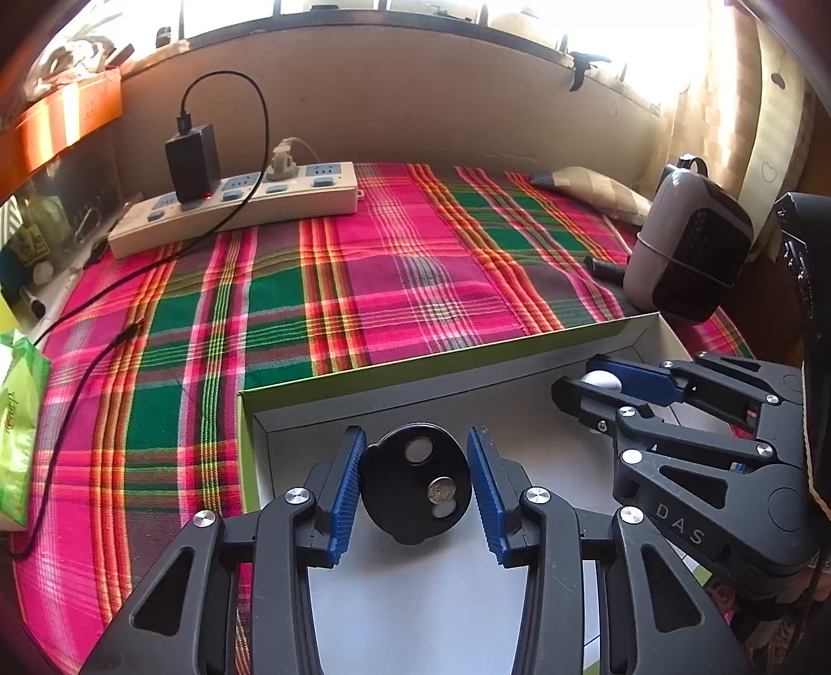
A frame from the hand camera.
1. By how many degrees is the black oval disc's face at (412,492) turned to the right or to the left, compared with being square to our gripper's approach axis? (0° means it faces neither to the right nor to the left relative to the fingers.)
13 degrees right.
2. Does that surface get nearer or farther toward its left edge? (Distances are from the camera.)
Nearer.
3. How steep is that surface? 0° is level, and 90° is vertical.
35 degrees.
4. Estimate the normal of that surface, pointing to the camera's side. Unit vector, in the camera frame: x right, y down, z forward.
(0.23, -0.11, -0.97)
